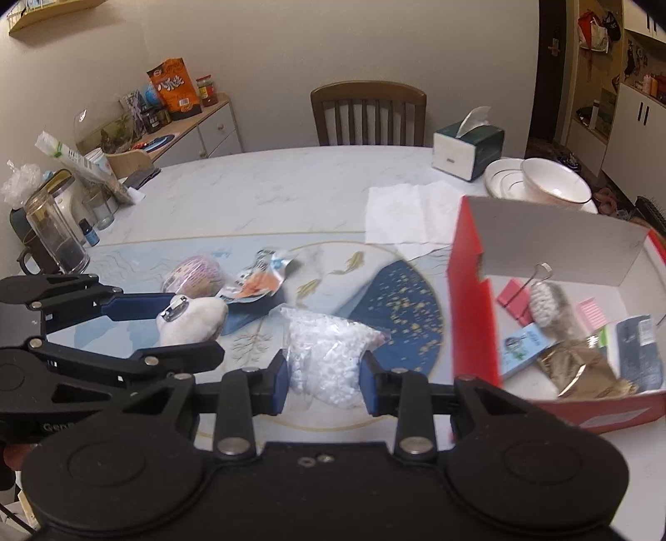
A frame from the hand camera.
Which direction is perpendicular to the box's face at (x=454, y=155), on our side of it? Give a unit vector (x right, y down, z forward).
x=-0.74, y=0.52, z=-0.41

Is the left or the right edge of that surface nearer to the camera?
Right.

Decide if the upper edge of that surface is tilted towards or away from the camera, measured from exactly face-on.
Towards.

